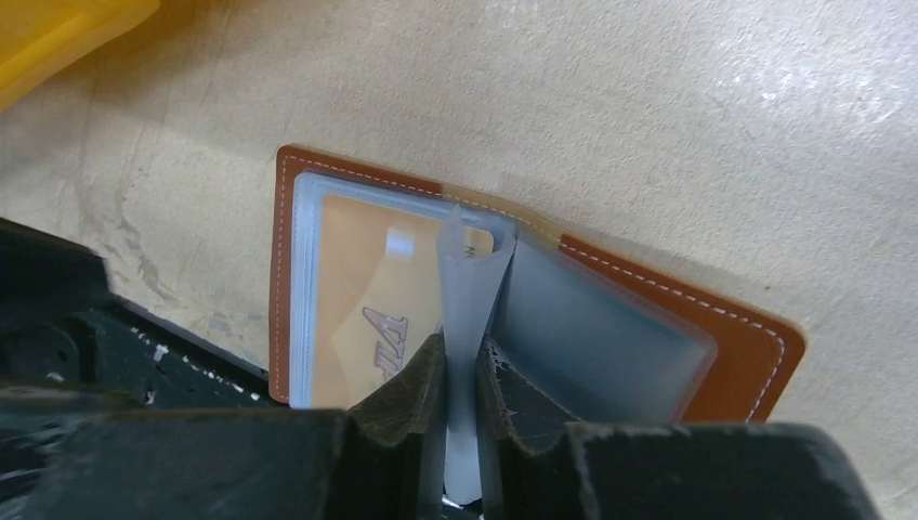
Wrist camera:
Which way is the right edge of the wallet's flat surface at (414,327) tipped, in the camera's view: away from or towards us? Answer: Towards
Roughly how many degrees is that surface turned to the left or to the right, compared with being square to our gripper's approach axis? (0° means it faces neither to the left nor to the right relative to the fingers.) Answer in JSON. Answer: {"direction": "left", "degrees": 23}
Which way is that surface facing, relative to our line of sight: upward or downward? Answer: Down
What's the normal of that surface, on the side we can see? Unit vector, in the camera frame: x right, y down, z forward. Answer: [-0.36, 0.26, -0.89]
